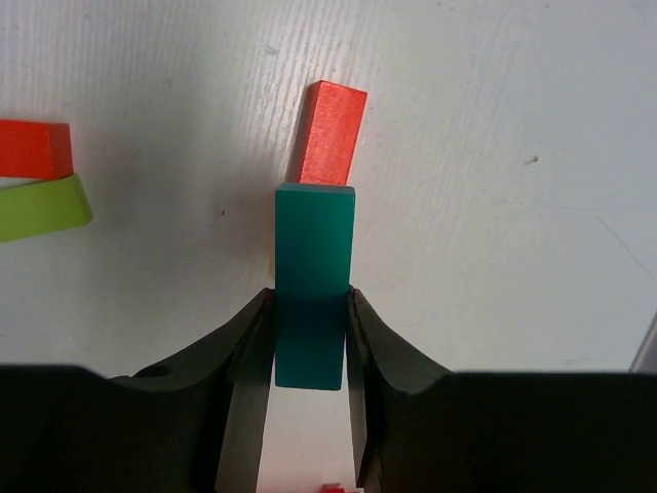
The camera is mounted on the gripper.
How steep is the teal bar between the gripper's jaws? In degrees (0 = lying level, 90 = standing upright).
1 degree
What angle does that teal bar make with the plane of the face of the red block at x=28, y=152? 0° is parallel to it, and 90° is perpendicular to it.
1 degree
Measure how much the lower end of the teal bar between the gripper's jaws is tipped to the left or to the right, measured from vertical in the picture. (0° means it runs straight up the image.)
0 degrees
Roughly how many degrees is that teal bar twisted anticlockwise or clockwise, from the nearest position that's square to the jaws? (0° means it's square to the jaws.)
0 degrees
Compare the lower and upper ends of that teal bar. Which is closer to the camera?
upper
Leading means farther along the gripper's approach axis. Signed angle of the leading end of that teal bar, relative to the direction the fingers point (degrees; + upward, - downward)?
58
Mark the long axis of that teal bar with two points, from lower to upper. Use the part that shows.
x=313, y=390 and x=313, y=183
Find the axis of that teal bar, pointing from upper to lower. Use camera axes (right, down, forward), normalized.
x=-0.01, y=0.95, z=0.31
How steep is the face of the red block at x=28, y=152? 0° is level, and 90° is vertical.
0 degrees
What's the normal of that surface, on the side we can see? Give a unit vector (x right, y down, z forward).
x=0.22, y=0.29, z=-0.93
